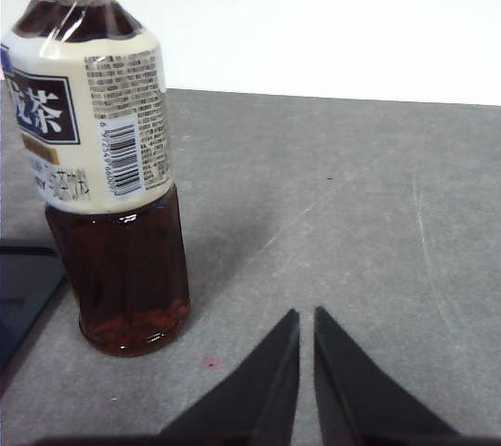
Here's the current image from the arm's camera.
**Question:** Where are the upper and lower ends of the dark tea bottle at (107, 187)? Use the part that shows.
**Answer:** (67, 0) and (144, 352)

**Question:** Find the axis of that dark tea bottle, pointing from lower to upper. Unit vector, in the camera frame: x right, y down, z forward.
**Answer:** x=-0.01, y=-0.83, z=-0.56

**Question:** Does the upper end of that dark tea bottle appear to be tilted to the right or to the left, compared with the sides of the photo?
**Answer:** Left

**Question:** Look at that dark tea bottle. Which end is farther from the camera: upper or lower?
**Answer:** Lower

